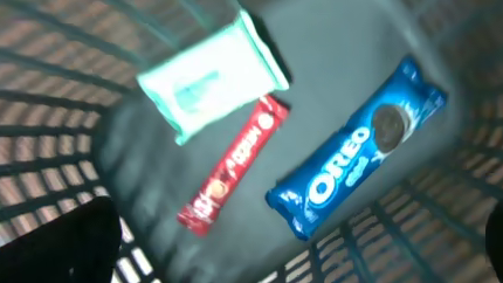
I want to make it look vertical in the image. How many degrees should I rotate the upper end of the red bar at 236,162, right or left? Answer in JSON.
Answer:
{"turn": "left", "degrees": 34}
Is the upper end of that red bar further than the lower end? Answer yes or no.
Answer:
No
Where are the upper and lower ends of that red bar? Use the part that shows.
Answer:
278,99 and 190,230
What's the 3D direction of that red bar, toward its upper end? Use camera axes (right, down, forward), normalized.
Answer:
[0.55, -0.82, -0.15]
